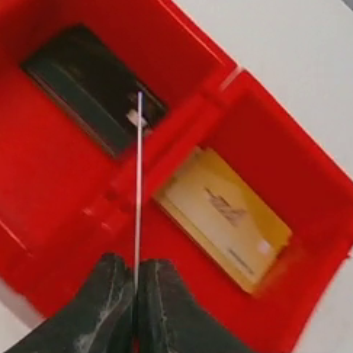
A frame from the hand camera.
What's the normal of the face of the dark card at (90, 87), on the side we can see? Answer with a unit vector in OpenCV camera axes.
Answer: [0.42, -0.27, -0.87]
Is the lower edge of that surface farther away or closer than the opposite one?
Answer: closer
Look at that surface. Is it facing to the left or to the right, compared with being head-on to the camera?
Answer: right
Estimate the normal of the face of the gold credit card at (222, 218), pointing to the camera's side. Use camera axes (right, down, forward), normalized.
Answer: [0.41, -0.28, -0.87]
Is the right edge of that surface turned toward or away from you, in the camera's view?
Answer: away
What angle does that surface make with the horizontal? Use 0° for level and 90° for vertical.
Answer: 2 deg
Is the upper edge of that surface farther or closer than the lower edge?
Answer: farther
